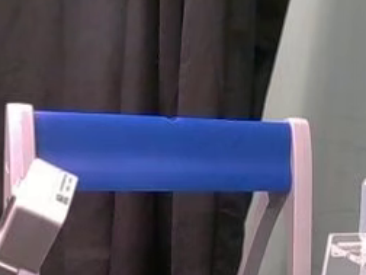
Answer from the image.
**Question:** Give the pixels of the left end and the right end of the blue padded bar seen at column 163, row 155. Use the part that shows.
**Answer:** column 34, row 149 and column 293, row 161

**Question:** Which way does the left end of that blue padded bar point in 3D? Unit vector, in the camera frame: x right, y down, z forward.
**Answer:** [-0.92, -0.06, -0.39]

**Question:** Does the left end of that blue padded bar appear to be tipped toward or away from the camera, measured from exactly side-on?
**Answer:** toward

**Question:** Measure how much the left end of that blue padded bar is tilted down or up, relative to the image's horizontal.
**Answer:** up by 3°

